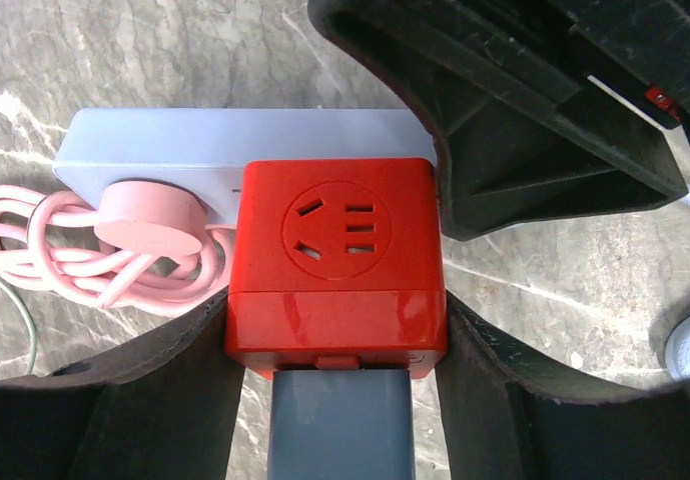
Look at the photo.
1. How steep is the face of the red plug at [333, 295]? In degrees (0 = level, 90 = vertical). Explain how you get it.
Normal (right, down, forward): (-0.06, -0.34, -0.94)
Up: (-0.22, 0.18, -0.96)
Result: 32 deg
